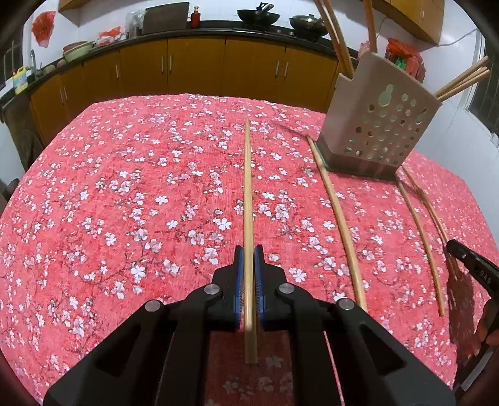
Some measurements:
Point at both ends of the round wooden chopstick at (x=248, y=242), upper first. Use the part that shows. (x=247, y=118) and (x=250, y=363)
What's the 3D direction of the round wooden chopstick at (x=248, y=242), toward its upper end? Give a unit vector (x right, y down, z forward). (-0.02, -0.76, 0.65)
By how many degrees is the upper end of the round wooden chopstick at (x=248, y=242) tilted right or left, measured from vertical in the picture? 1° left
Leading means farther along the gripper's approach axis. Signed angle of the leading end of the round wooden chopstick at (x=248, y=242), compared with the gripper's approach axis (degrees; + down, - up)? -34
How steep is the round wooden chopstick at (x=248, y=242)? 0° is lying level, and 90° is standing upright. 2°
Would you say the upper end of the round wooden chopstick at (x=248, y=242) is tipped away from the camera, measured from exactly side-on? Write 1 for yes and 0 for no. 1
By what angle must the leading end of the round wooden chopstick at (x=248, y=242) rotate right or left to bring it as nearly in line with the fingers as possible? Turn it 1° right
